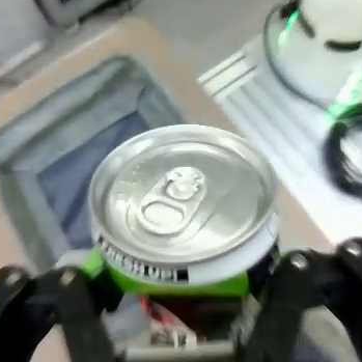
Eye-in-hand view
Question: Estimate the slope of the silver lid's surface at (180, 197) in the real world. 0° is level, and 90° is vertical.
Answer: 17°

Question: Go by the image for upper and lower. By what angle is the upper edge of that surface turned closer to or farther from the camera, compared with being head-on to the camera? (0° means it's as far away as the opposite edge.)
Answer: Farther by 30°

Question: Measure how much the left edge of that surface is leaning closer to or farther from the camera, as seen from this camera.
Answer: Farther by 4°

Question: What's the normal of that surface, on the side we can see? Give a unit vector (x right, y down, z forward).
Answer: [-0.07, -0.54, -0.84]

